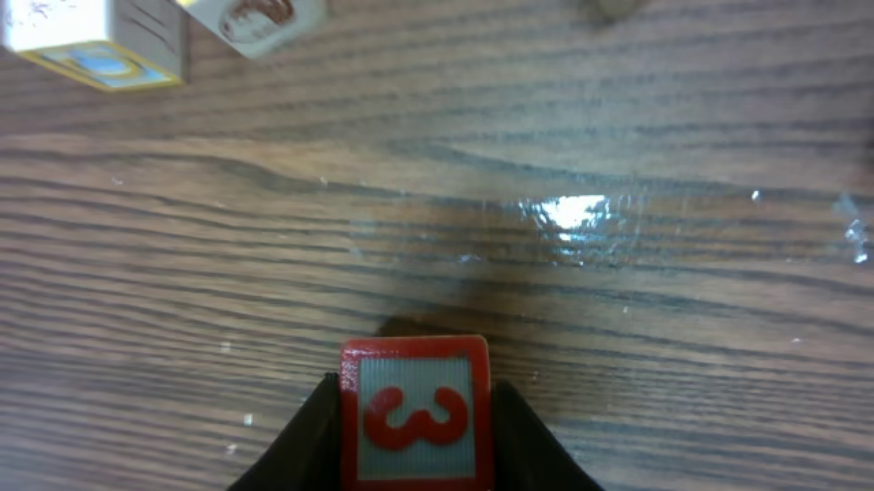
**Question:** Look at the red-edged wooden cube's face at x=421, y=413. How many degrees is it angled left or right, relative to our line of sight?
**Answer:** 2° left

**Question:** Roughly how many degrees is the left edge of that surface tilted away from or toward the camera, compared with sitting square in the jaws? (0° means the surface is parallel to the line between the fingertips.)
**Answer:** 0°

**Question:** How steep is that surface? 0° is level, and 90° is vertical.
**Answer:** 17°

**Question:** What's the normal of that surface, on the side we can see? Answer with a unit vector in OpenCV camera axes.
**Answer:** (0.00, -0.28, -0.96)

